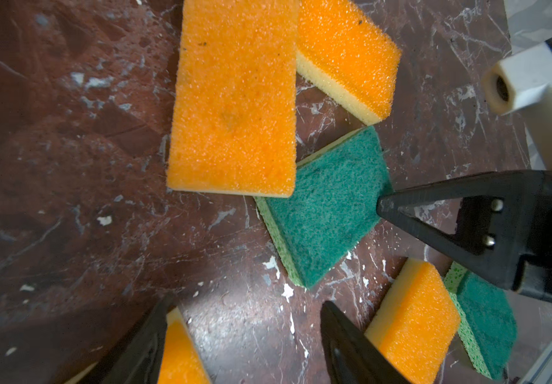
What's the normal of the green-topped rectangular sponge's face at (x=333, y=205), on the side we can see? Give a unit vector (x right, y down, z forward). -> x=0.53, y=-0.08, z=-0.85
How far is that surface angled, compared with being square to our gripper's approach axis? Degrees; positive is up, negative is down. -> 32
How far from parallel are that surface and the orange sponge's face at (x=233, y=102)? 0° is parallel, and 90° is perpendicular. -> 13 deg
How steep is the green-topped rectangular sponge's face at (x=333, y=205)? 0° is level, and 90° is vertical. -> 1 deg
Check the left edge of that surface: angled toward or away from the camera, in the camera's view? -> toward
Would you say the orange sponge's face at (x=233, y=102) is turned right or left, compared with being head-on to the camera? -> right
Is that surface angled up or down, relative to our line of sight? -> up
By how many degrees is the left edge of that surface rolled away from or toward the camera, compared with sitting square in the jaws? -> 10 deg toward
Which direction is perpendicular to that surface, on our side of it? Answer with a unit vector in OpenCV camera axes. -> x=0.33, y=-0.13, z=-0.94
